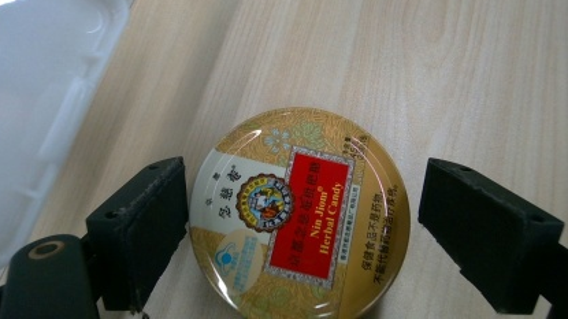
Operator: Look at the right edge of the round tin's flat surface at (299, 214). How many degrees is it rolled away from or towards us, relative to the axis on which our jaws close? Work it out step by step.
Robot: Normal (right, down, forward): [0.04, -0.20, -0.98]
Line between the fingertips: [1.00, 0.00, 0.02]
Result: 1° away
